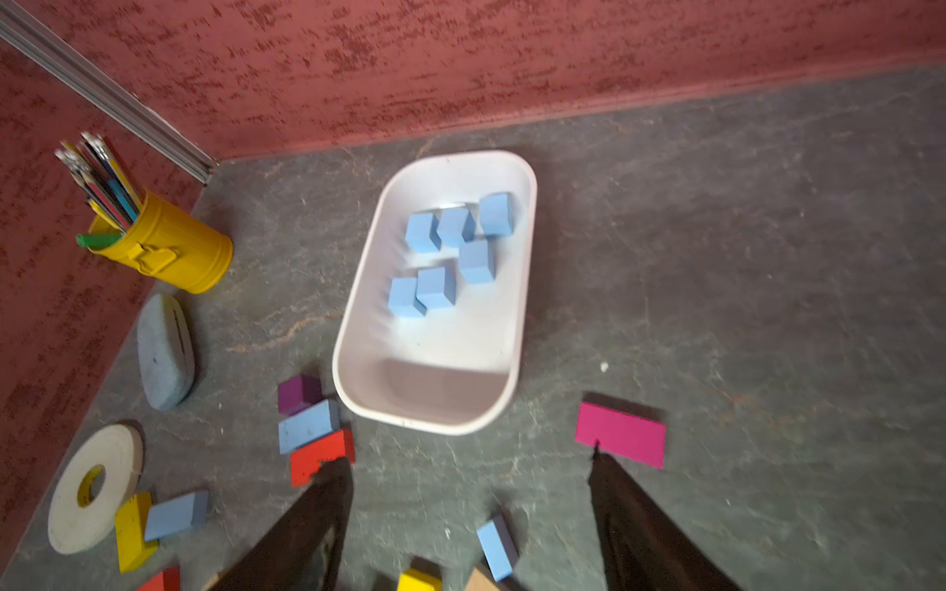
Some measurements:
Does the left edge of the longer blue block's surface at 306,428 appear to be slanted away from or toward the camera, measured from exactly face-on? Away
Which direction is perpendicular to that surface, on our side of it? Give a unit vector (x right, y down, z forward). x=-0.27, y=-0.35, z=-0.90
